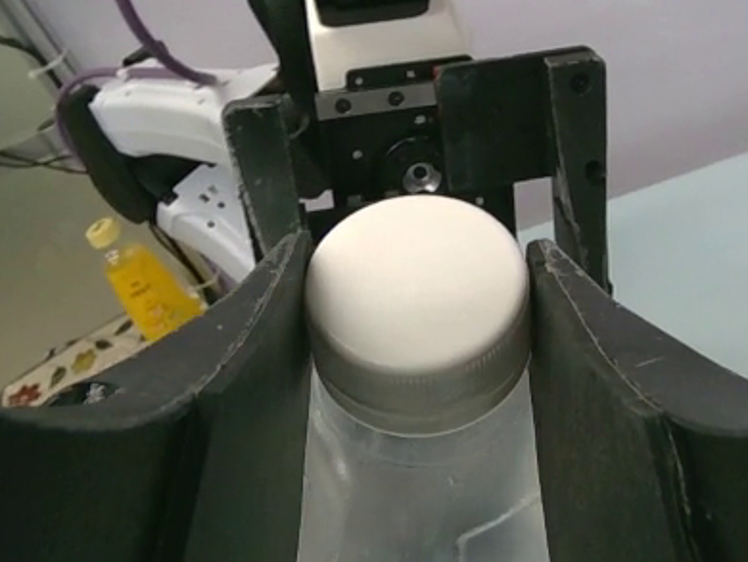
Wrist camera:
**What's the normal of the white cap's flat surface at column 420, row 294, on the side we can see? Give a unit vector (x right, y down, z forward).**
(-0.09, -0.62, -0.78)

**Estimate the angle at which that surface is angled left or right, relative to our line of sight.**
left by 3 degrees

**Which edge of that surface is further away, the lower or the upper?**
the upper edge

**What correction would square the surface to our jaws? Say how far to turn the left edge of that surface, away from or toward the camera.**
turn it toward the camera by 1 degree

